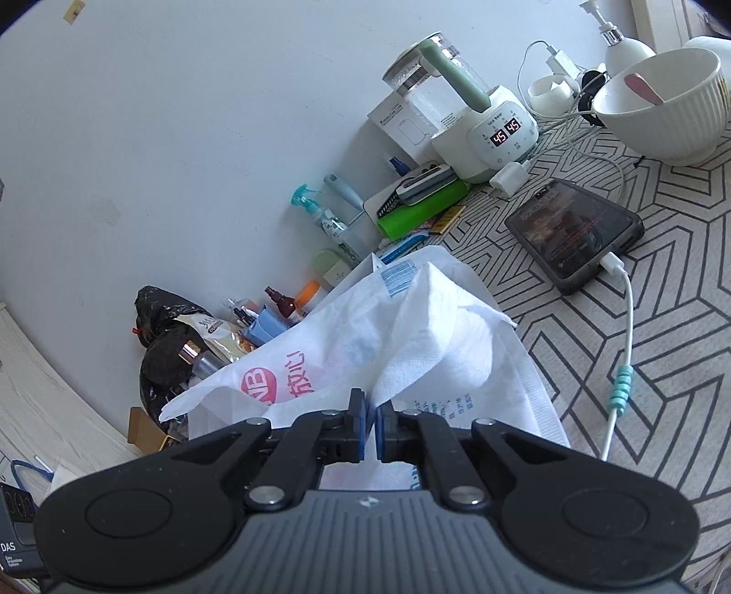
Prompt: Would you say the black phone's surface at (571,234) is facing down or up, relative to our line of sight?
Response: up

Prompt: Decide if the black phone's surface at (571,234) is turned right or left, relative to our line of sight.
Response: left

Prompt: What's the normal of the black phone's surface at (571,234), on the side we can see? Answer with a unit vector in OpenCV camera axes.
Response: [-0.73, -0.64, -0.23]

